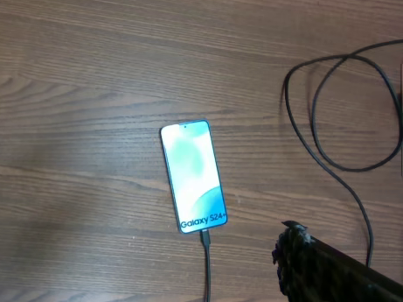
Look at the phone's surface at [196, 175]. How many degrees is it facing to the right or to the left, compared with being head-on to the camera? right by 21 degrees
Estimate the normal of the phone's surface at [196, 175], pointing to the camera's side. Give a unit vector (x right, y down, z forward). x=0.38, y=-0.03, z=-0.92
